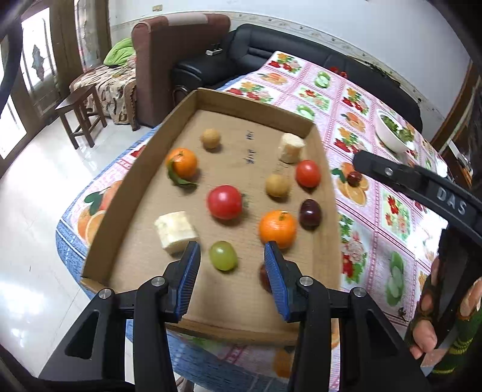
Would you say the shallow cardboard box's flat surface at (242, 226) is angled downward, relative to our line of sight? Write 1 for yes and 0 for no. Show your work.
Normal (right, down, forward): (0.19, -0.55, -0.81)
Result: 0
